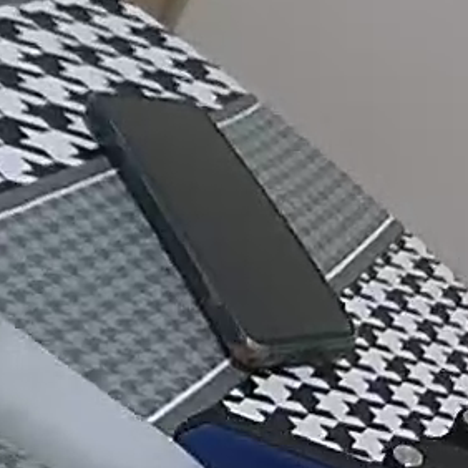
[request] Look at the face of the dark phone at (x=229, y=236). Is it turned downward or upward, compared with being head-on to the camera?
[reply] up
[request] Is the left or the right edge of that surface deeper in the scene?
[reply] right
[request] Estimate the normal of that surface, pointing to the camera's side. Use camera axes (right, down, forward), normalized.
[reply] [0.49, -0.73, -0.48]
